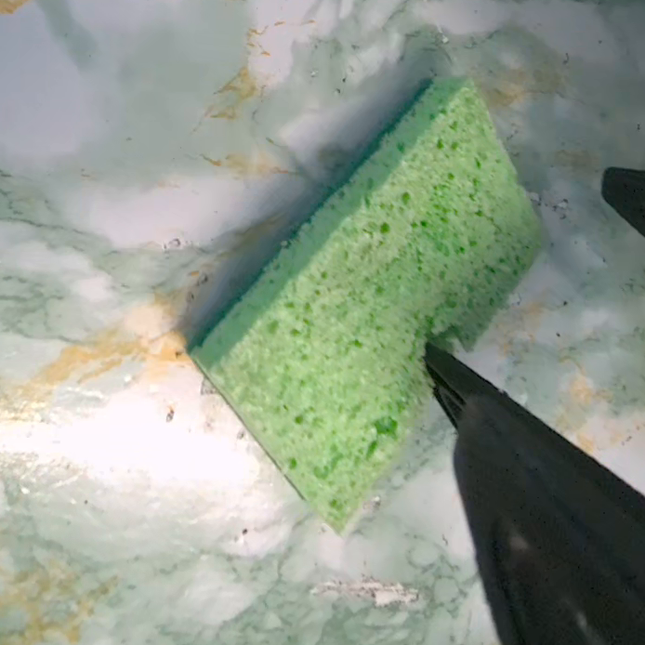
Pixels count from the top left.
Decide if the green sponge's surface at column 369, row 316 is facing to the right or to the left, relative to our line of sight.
Right.

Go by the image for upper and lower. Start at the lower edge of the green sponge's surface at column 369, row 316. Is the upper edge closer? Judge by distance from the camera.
Yes.

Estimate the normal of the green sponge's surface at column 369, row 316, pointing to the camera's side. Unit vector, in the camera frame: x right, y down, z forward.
[0.60, 0.32, -0.73]

